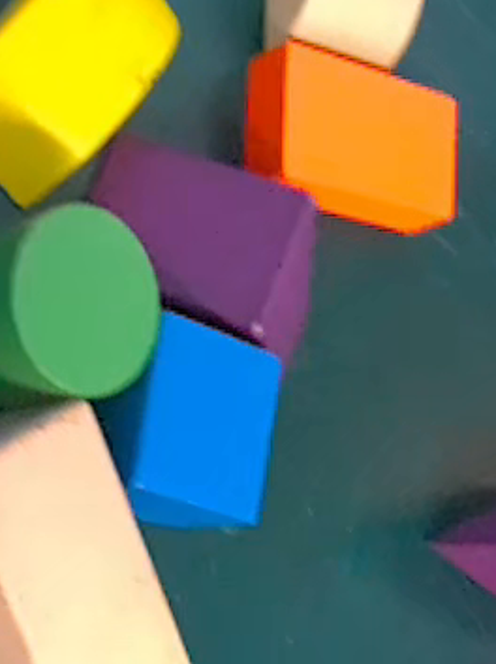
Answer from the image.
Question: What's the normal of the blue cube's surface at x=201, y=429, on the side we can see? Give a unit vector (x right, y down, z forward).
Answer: [0.63, -0.07, -0.77]

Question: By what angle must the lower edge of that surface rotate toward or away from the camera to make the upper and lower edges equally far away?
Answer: turn it 1° away from the camera

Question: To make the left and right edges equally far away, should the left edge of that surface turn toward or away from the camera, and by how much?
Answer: turn it 37° away from the camera

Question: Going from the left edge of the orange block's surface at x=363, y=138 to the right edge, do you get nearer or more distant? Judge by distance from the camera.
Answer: more distant

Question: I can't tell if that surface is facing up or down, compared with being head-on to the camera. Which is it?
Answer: up

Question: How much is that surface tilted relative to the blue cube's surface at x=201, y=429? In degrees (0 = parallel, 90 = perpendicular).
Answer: 1°

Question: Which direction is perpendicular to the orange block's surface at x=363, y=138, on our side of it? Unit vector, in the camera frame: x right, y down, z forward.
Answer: [0.62, -0.08, -0.78]

